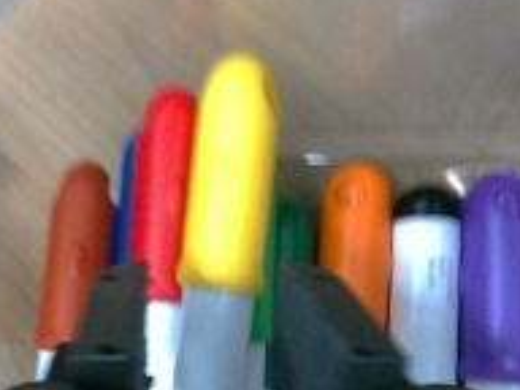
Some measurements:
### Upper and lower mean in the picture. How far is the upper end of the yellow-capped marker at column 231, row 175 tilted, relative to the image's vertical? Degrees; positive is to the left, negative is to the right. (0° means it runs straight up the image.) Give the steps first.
Ends: upper column 245, row 53; lower column 219, row 289
Result: -6

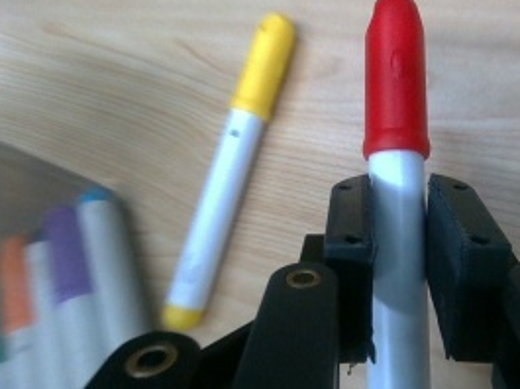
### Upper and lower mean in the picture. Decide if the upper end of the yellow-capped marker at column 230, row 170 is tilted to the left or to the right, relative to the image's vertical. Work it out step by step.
Ends: upper column 284, row 16; lower column 175, row 330
Result: Right.

